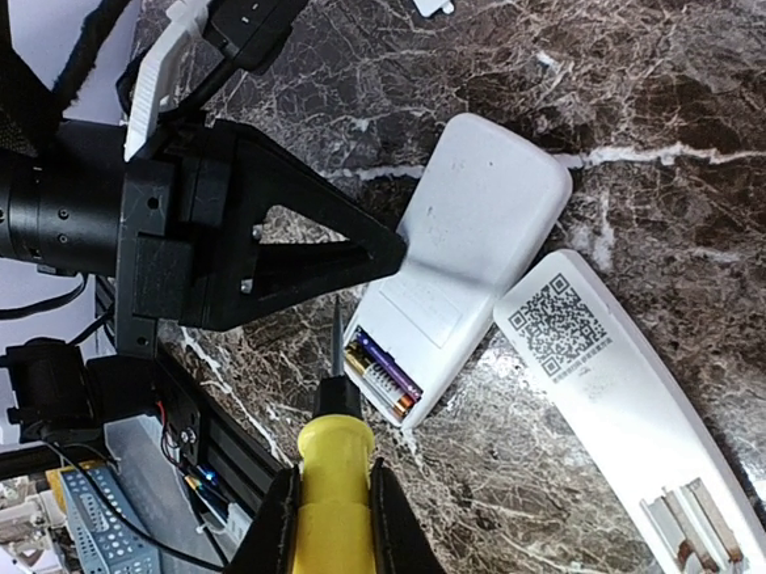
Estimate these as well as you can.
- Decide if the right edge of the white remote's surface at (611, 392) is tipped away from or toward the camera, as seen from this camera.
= Toward the camera
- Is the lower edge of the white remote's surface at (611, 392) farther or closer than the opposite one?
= Farther
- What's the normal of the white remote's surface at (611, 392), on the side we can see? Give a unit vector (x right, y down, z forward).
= (-0.60, 0.10, -0.79)
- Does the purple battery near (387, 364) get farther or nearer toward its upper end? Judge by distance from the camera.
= Farther
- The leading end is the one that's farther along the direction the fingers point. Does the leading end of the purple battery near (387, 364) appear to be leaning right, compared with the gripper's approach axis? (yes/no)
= No
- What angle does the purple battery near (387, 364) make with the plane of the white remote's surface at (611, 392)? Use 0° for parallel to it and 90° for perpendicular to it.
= 2°
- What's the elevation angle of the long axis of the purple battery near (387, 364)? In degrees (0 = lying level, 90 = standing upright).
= 2°
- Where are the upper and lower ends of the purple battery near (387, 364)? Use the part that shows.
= (354, 330) and (420, 397)
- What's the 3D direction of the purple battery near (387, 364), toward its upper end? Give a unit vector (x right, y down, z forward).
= (-0.68, -0.62, 0.39)
